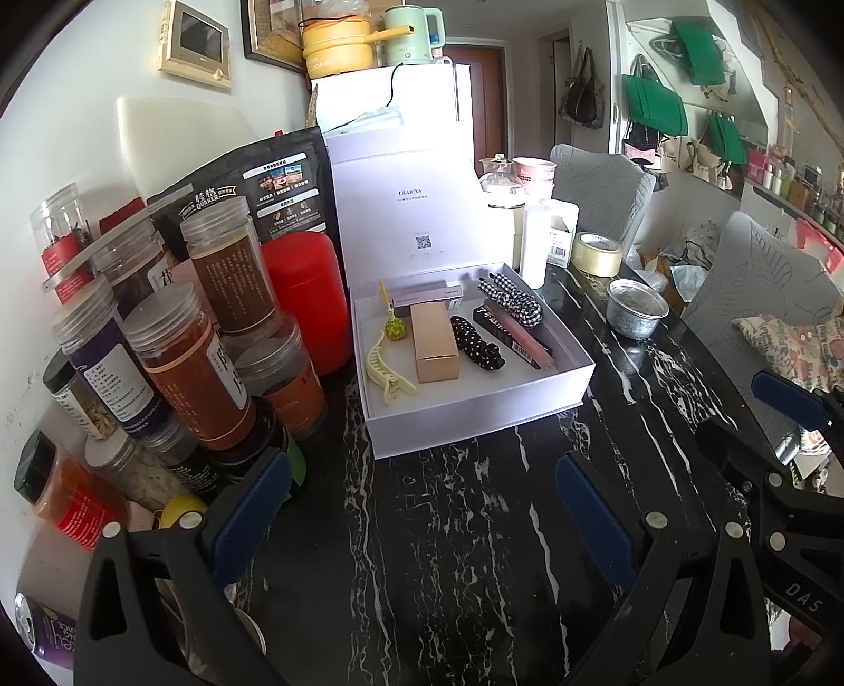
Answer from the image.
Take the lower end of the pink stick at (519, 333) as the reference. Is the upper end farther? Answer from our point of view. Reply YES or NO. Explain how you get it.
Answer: Ends: upper (485, 299); lower (552, 369)
Axis, lower to upper (right, down, forward): (-0.37, -0.59, 0.72)
Result: YES
